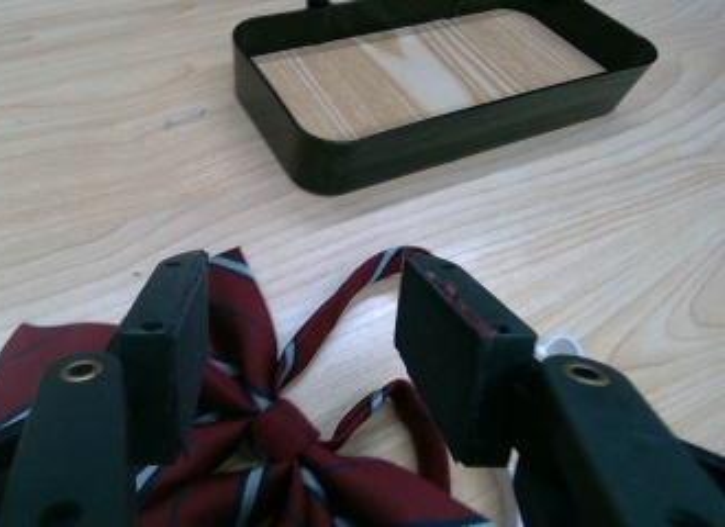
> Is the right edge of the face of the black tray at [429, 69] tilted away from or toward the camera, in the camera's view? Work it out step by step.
Normal (right, down, forward): [0.23, -0.56, -0.79]
Result: away from the camera
